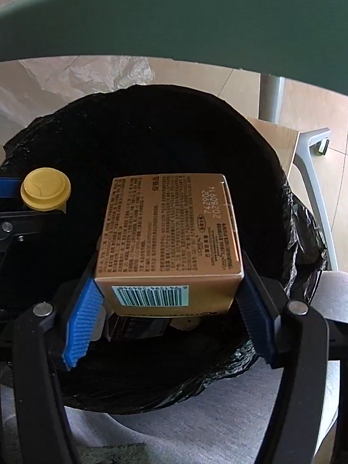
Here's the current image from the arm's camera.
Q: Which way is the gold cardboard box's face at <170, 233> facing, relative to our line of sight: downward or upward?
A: Up.
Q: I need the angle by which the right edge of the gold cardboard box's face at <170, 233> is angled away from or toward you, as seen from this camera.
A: Toward by 6 deg.
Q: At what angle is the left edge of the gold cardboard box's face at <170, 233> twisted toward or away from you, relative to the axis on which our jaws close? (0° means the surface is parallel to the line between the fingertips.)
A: Away by 5 deg.
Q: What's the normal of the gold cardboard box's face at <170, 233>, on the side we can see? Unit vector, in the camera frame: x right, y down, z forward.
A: (-0.07, -0.56, -0.83)
